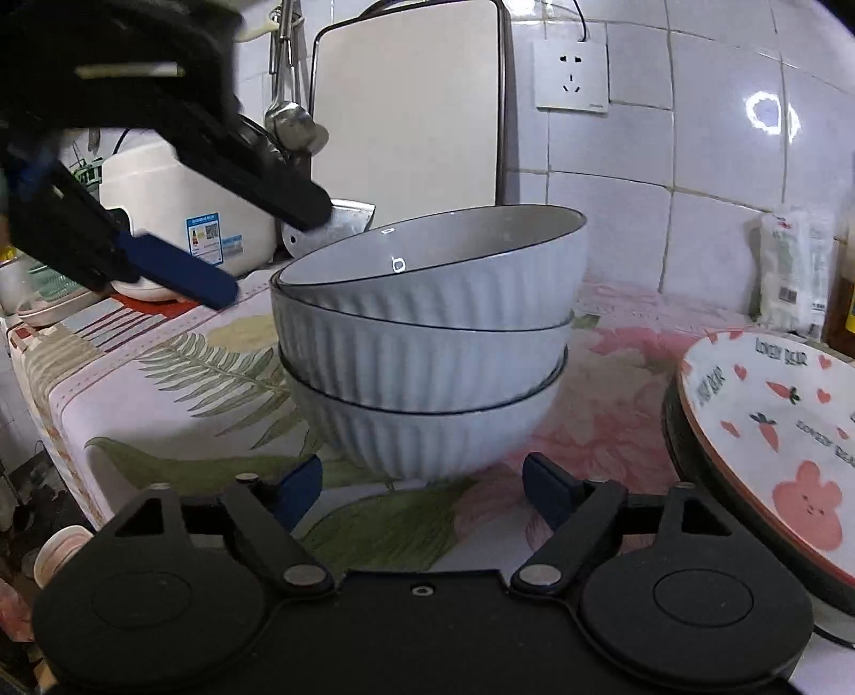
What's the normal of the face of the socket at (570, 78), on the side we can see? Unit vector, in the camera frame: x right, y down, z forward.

[-0.40, 0.38, -0.83]

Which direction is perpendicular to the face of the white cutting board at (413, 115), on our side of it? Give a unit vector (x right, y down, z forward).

[-0.42, 0.27, -0.87]

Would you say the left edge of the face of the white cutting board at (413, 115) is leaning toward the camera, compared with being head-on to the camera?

No

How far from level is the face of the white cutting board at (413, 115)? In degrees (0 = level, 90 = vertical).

82 degrees

